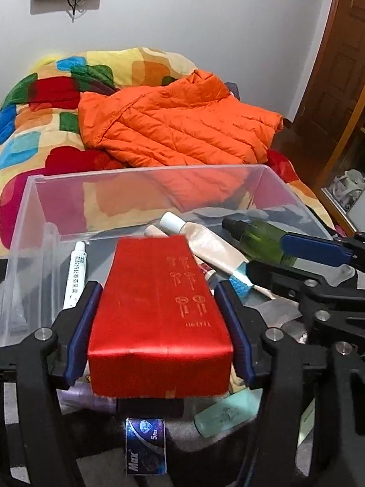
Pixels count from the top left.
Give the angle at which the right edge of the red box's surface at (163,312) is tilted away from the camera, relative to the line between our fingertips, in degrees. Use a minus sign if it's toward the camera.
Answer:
-1
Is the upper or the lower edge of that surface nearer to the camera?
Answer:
lower
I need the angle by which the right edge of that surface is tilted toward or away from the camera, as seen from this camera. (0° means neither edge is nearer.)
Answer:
0 degrees
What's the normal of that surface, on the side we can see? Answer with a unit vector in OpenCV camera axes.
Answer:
(0.02, -0.94, -0.35)
